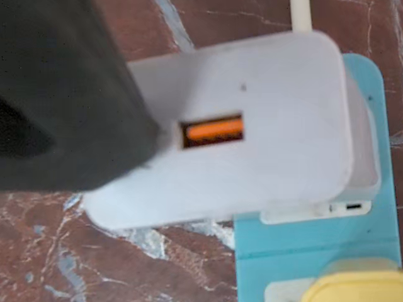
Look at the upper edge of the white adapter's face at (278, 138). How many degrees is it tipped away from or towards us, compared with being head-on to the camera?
away by 8°
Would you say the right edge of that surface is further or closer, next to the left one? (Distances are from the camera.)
closer
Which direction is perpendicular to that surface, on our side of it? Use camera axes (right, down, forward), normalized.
[-0.44, -0.11, -0.89]
